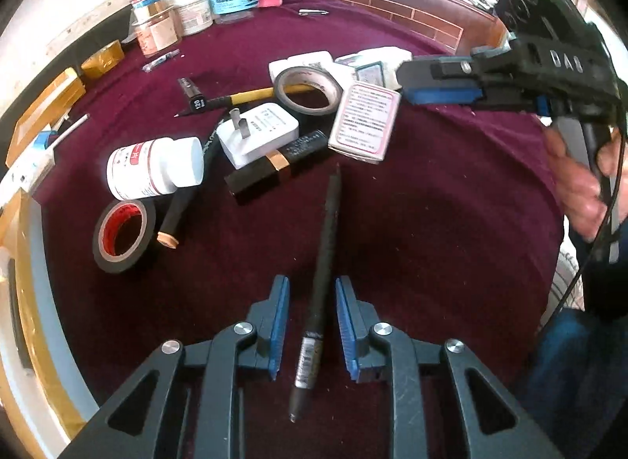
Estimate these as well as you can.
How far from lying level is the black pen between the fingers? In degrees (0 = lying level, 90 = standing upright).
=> 4°
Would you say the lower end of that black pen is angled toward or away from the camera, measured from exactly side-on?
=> toward
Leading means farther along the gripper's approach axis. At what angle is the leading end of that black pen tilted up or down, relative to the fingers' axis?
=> up by 44°
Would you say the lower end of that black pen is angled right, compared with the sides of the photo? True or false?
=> false
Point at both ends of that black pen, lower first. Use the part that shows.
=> (297, 422) and (337, 164)
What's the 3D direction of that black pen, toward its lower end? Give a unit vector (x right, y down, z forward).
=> [-0.15, 0.87, -0.48]
